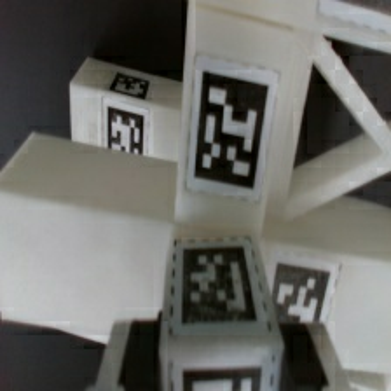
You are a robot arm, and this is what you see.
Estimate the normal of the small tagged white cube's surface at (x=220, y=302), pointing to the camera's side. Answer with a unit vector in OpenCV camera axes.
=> x=0.03, y=-0.88, z=-0.47
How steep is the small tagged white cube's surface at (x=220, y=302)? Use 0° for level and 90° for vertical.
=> 89 degrees.
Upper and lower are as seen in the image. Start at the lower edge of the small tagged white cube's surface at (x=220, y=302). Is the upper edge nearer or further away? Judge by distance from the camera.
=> Further away.
